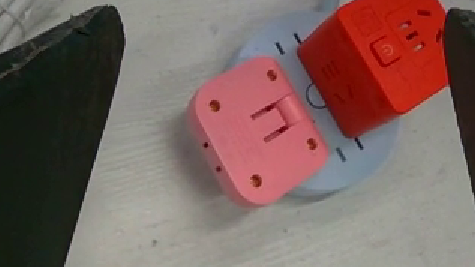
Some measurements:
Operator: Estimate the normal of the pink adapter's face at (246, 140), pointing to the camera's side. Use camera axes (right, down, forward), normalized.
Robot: (0.35, -0.24, -0.91)
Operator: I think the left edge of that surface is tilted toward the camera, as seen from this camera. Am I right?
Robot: Yes.
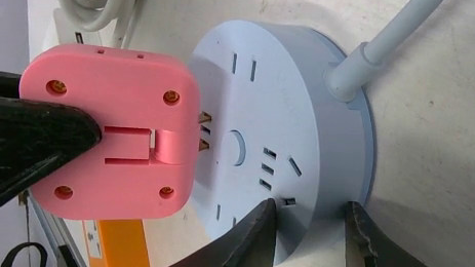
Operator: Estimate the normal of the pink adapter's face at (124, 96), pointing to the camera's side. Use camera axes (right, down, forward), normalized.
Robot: (0.18, 0.39, -0.90)
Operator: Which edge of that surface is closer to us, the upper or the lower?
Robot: Upper.
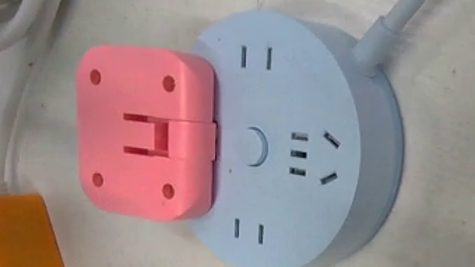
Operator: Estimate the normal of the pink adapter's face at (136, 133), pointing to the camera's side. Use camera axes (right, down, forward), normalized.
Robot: (-0.62, -0.01, -0.78)
